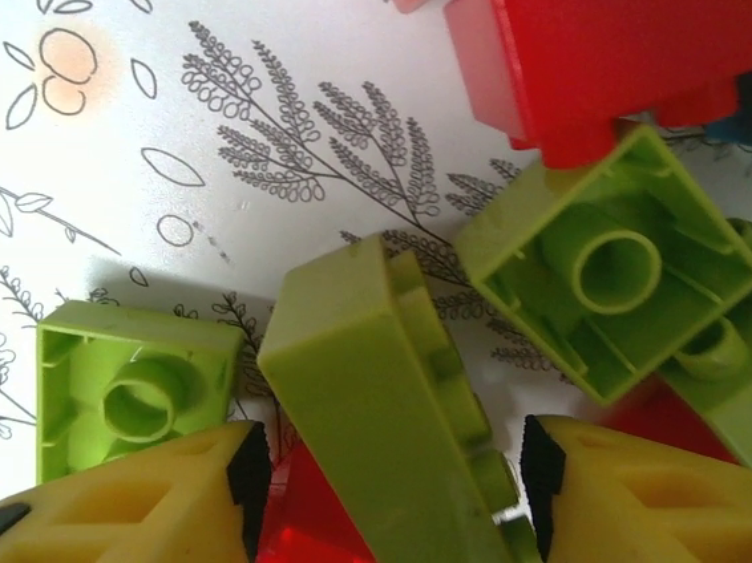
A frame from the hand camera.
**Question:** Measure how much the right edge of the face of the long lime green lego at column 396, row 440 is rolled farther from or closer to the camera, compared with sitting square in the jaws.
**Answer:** 1 deg closer

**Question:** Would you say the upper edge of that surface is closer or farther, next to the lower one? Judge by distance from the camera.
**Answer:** closer

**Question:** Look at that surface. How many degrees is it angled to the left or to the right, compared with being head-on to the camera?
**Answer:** 0 deg

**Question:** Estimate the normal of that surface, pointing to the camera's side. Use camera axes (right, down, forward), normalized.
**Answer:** x=-0.03, y=0.40, z=-0.92

